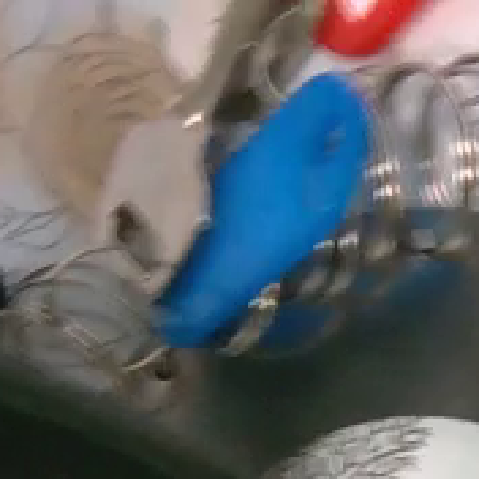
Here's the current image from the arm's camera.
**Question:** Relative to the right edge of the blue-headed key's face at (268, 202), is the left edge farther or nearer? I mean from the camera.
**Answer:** farther

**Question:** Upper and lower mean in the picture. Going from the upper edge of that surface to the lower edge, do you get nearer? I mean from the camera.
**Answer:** yep

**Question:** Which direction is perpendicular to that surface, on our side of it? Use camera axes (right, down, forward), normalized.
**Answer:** (-0.82, -0.34, -0.46)

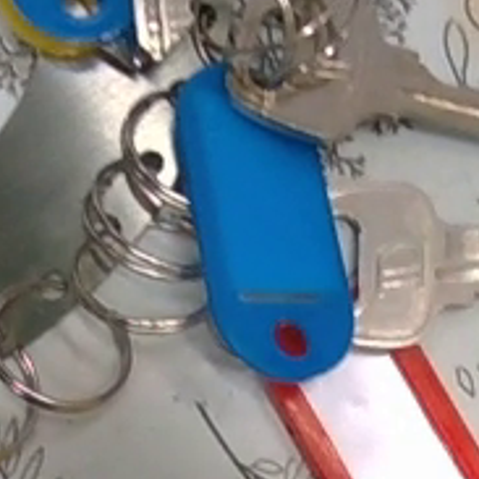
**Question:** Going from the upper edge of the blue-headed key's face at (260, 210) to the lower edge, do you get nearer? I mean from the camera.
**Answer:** yep

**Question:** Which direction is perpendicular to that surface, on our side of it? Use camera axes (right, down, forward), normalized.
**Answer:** (0.23, -0.42, -0.88)

